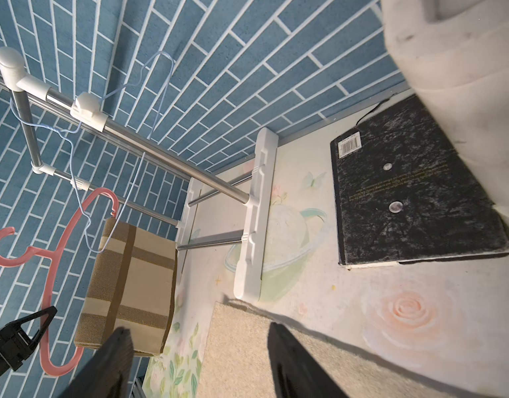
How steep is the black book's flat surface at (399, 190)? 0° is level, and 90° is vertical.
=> 0°
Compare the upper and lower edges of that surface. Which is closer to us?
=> the lower edge
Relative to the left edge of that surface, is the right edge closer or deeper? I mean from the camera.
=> closer
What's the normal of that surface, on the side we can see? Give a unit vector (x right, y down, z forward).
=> x=-0.70, y=-0.38, z=-0.60
